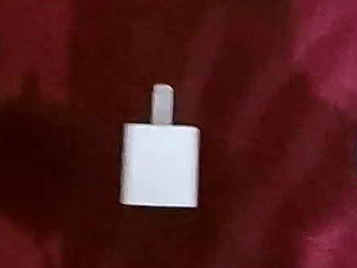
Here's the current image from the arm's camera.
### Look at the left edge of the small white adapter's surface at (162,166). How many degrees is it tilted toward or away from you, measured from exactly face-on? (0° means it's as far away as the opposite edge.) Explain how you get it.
Normal (right, down, forward): (0.00, -0.07, -1.00)
Result: Away by 2 deg

